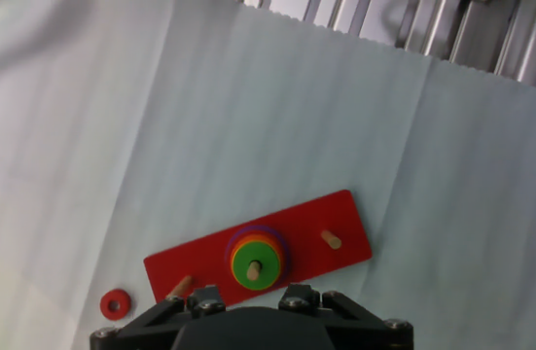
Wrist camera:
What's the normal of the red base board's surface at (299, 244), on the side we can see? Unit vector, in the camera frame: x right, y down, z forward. (0.00, -0.01, -1.00)
